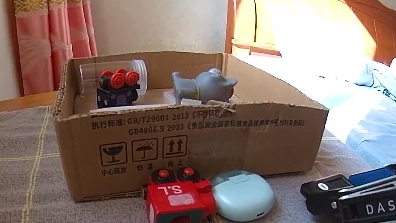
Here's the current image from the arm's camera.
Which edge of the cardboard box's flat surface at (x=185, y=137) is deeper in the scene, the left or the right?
Right.
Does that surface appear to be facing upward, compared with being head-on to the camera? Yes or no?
No.
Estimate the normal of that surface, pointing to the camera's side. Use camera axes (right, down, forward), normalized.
[0.37, 0.38, -0.85]
